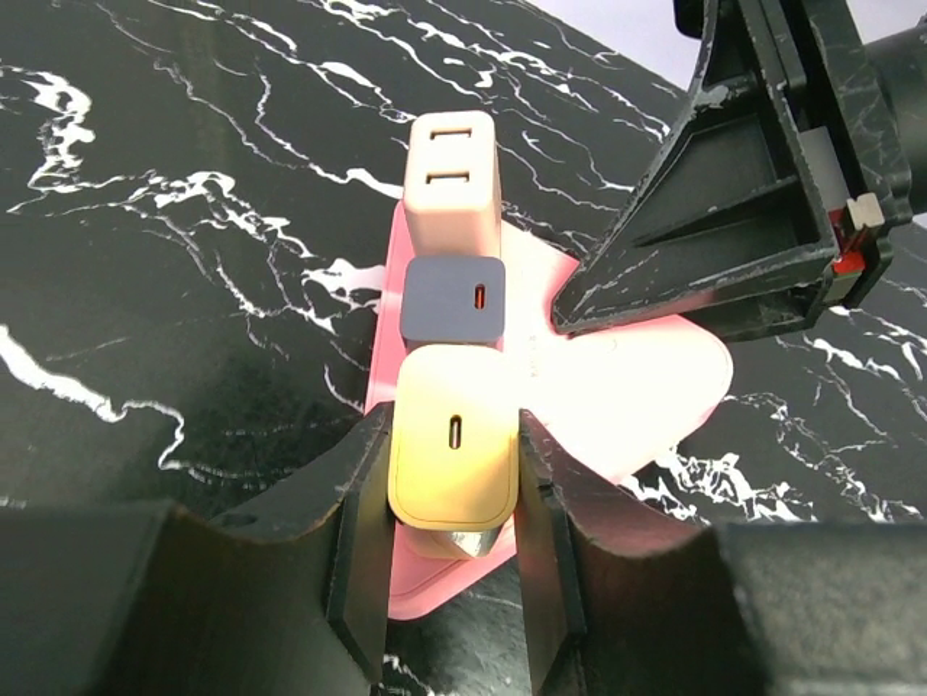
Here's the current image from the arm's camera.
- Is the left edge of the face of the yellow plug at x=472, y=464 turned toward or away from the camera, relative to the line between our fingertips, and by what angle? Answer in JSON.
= {"direction": "away", "degrees": 2}
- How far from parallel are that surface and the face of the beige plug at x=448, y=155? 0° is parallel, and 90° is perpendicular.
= 6°
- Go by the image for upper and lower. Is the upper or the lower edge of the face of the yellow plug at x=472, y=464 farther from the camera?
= upper
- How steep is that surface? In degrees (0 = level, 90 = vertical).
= 18°
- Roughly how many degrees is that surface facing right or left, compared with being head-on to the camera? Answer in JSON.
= {"direction": "left", "degrees": 1}
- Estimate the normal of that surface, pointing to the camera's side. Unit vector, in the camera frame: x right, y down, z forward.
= (-0.03, -0.41, -0.91)
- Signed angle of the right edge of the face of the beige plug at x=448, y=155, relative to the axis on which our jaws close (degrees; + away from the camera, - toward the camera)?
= -5
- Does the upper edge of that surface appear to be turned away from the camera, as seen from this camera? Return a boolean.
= true
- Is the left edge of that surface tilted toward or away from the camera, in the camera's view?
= away
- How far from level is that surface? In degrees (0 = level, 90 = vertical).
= 21°
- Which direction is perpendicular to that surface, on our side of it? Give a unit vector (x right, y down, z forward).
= (-0.08, -0.48, -0.87)
